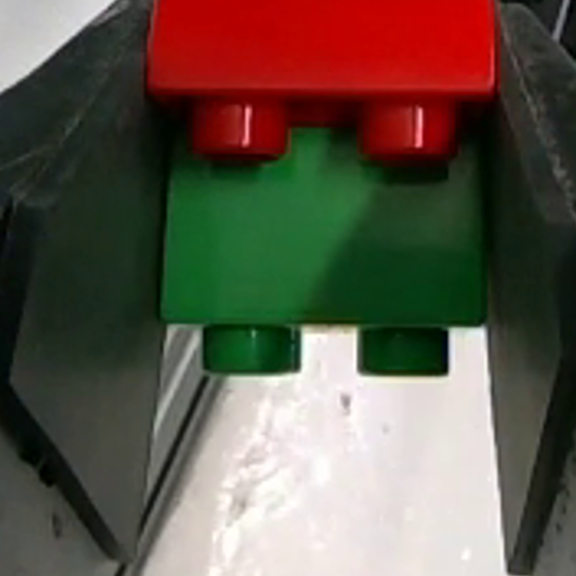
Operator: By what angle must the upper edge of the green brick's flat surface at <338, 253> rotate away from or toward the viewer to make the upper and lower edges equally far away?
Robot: turn it away from the viewer by 3 degrees
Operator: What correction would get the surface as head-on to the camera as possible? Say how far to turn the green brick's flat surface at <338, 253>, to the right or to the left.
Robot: turn it right by 4 degrees
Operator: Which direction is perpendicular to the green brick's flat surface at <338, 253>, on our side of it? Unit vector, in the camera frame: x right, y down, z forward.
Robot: (-0.11, 0.08, -0.99)
